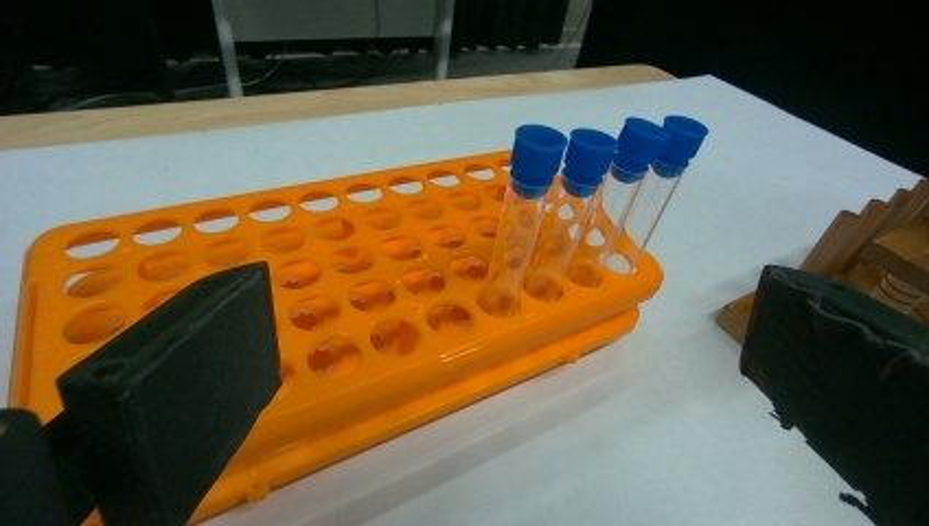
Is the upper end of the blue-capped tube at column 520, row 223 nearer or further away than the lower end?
nearer
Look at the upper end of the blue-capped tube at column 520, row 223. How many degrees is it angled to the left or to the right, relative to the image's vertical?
16° right
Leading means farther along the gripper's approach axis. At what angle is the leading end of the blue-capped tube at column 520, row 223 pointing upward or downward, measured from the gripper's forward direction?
63° down
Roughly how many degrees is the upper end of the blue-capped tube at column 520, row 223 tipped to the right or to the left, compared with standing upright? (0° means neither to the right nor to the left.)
1° right
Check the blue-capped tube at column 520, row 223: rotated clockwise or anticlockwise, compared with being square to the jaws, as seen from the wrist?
clockwise
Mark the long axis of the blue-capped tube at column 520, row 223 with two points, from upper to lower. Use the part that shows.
column 546, row 127 and column 494, row 315
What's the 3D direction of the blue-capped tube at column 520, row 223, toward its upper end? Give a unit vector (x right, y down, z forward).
[0.13, -0.70, -0.70]
